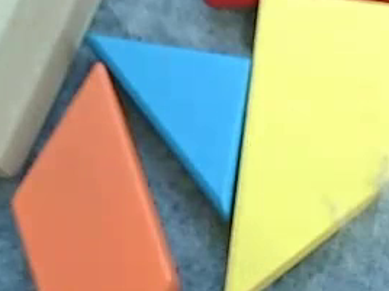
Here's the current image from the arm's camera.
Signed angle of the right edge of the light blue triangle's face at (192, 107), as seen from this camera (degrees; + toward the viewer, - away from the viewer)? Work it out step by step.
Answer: Normal (right, down, forward): [-0.11, -0.41, -0.91]
Result: 7
